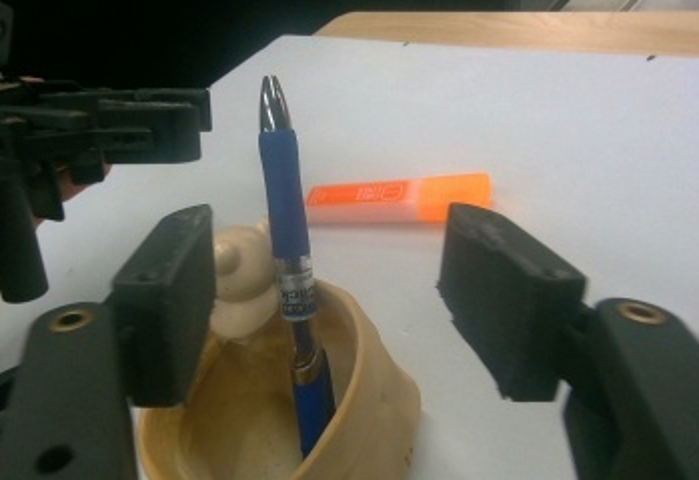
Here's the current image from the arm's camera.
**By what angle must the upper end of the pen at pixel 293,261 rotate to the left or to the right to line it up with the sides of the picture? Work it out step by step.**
Ends: upper 266,76; lower 320,453
Result: turn it right by 8°

